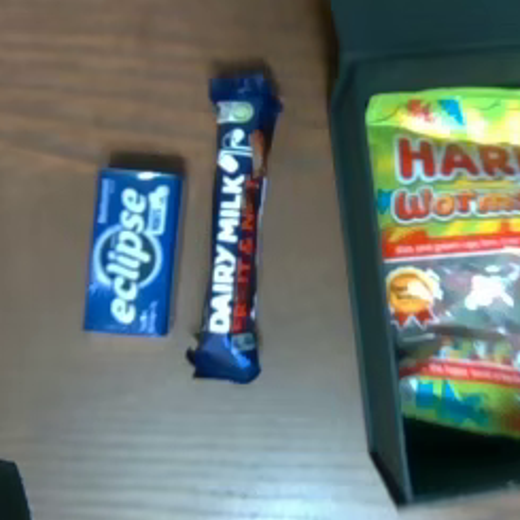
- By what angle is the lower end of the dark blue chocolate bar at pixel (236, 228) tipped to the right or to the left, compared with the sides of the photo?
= 5° left
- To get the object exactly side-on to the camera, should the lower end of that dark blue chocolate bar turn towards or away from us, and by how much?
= turn it 3° away from us
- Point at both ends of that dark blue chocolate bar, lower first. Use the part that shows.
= (223, 382) and (250, 73)
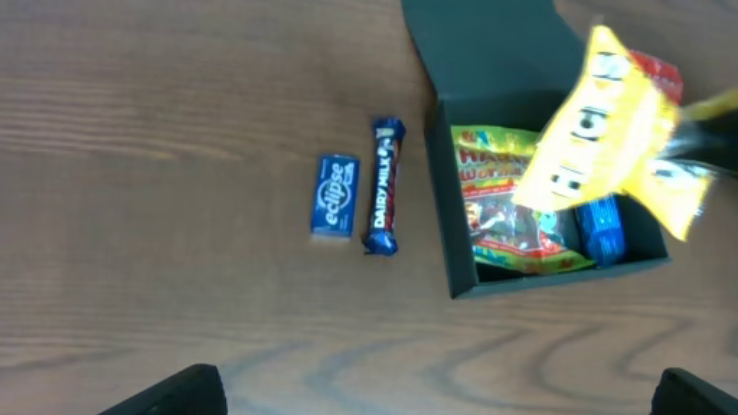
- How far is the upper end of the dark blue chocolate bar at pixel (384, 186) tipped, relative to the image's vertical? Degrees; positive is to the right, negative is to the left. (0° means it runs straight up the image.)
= 6
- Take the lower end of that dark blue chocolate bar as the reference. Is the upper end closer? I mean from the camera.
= no
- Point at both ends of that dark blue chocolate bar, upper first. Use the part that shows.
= (391, 117) and (378, 255)
